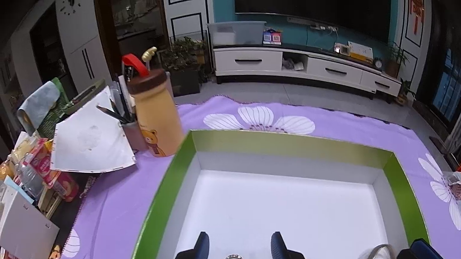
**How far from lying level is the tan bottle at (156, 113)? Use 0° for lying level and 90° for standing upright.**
85°.

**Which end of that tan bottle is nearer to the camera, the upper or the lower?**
The upper end.

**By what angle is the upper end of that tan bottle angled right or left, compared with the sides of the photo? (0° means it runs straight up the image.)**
17° left.

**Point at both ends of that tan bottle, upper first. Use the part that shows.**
(145, 72) and (170, 154)

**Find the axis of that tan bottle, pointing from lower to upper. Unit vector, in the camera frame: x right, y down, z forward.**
[-0.09, -0.87, -0.49]

